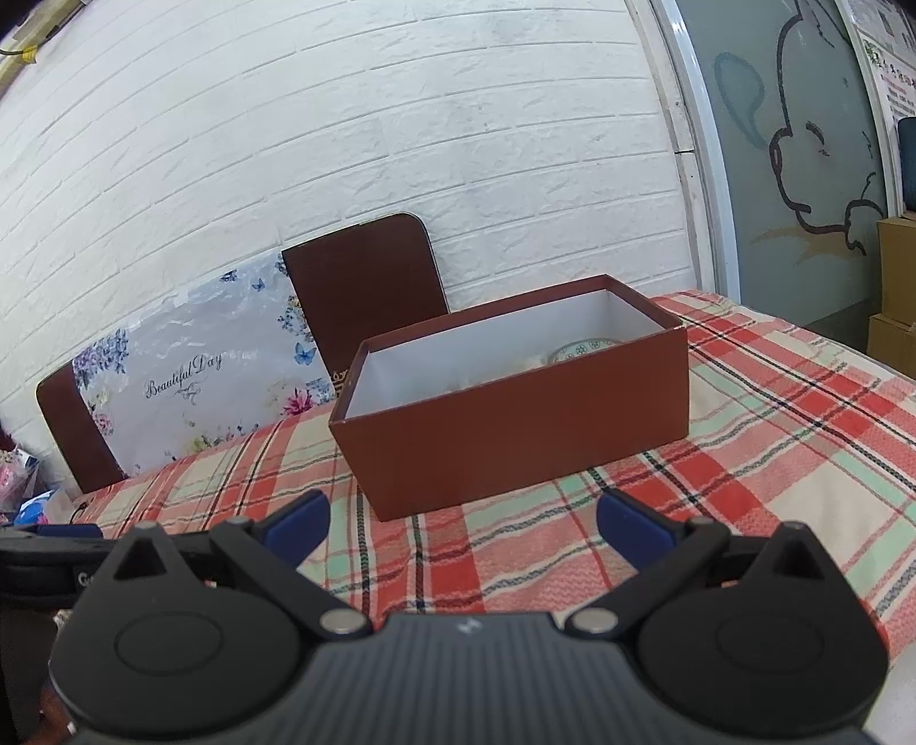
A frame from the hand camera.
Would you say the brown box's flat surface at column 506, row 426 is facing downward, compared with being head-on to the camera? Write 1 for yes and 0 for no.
1
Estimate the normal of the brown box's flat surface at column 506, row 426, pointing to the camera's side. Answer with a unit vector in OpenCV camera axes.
(0.06, 0.44, -0.89)
